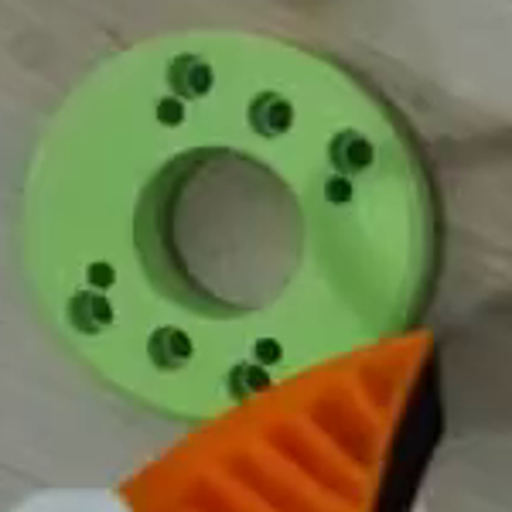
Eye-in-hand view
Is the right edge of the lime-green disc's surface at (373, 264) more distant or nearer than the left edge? Nearer
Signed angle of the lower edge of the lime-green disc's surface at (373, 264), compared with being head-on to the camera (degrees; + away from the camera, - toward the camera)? 4
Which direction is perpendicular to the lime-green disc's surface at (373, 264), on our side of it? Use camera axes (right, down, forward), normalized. (-0.33, 0.05, -0.94)
